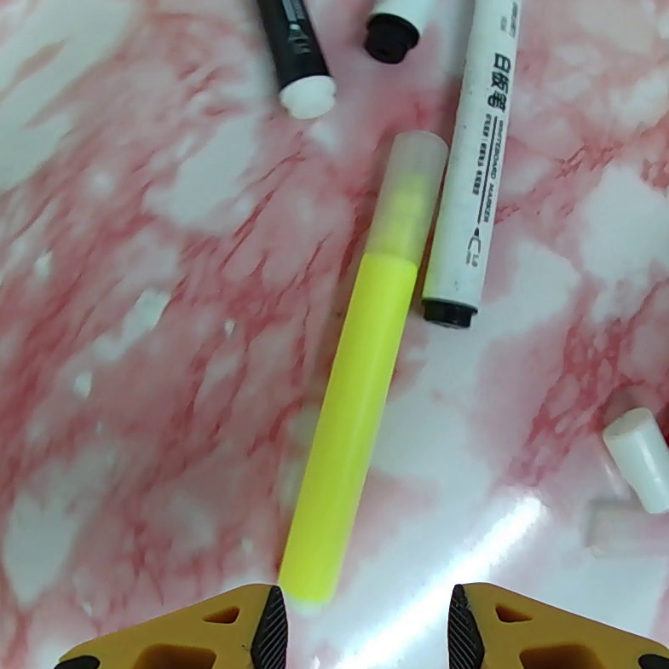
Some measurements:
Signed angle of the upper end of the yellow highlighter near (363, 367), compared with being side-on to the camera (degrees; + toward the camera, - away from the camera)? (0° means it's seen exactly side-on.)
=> 0
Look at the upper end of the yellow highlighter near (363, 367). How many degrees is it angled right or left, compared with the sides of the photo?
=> Right by 14 deg
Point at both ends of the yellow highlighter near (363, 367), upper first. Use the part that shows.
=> (423, 131) and (302, 601)
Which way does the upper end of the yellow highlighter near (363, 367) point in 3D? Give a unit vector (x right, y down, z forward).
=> [0.25, -0.97, 0.04]
